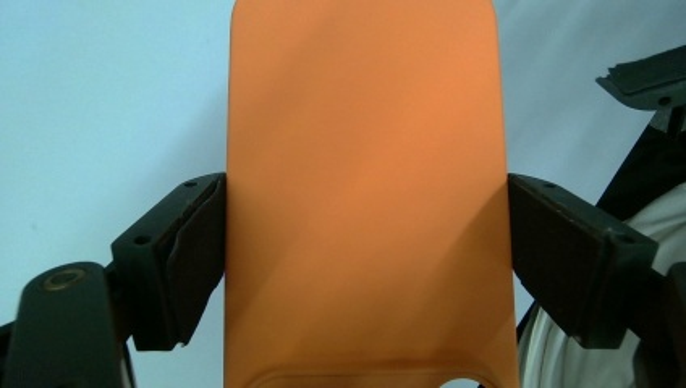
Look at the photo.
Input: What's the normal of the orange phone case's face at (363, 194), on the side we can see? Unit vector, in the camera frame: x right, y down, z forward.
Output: [0.04, -0.08, -1.00]
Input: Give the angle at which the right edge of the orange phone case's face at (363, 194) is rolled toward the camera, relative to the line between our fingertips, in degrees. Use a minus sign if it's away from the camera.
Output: -2
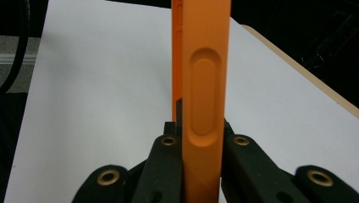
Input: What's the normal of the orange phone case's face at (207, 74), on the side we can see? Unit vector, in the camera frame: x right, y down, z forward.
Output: [0.03, 0.28, -0.96]
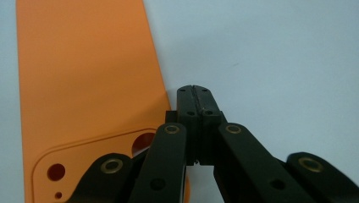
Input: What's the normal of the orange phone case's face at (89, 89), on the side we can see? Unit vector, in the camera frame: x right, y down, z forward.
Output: [0.11, -0.29, -0.95]
